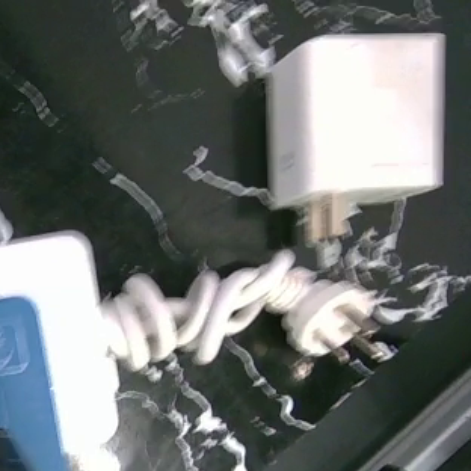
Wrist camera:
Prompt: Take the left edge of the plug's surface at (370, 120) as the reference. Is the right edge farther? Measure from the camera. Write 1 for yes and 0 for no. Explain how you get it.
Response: Normal (right, down, forward): [0.41, -0.13, -0.90]
Result: 1

